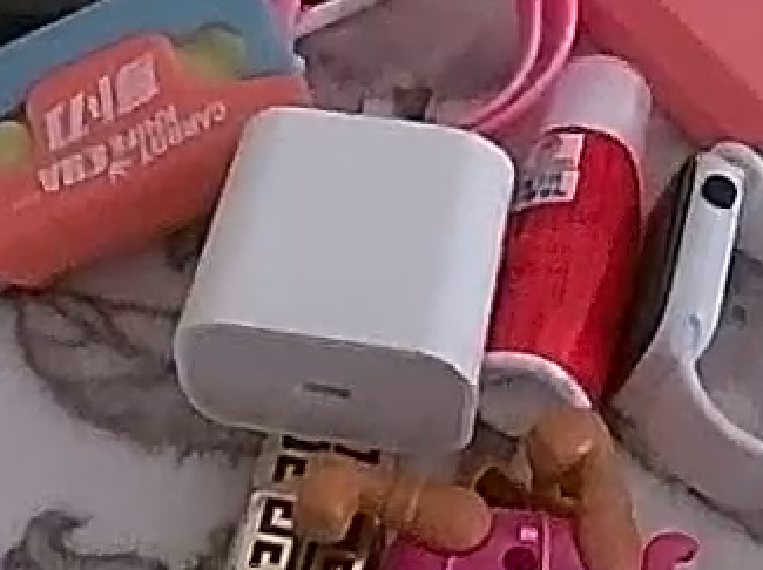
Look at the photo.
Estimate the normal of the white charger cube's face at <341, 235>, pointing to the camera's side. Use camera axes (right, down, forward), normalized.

(-0.01, -0.58, -0.82)

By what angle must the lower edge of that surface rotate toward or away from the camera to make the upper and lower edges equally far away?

Turn it 37 deg away from the camera

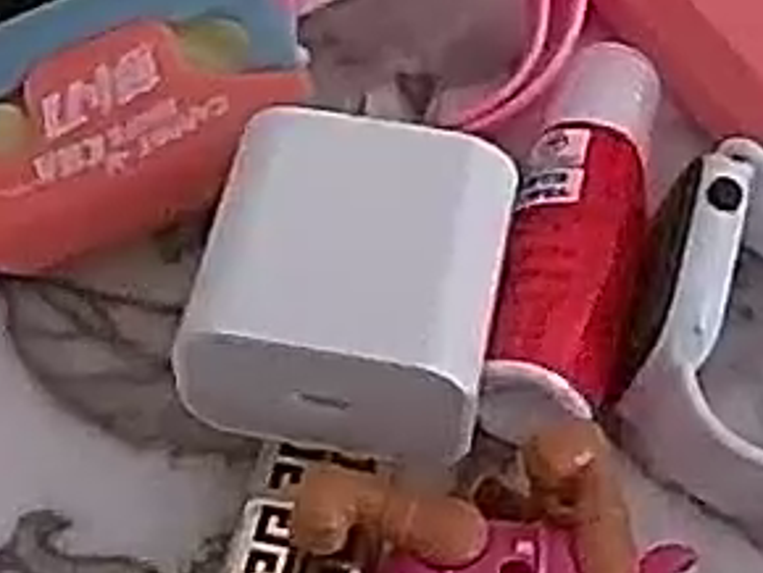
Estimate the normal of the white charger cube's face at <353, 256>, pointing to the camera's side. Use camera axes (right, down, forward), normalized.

(0.01, -0.54, -0.84)

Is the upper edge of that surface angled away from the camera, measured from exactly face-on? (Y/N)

Y

